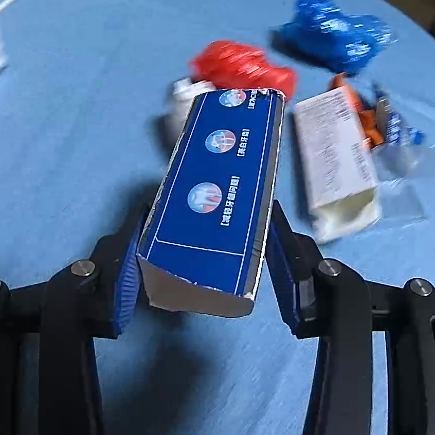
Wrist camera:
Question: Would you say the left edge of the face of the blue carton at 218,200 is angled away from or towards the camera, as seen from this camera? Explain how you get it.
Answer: Normal (right, down, forward): [-0.13, -0.41, -0.90]
Result: away

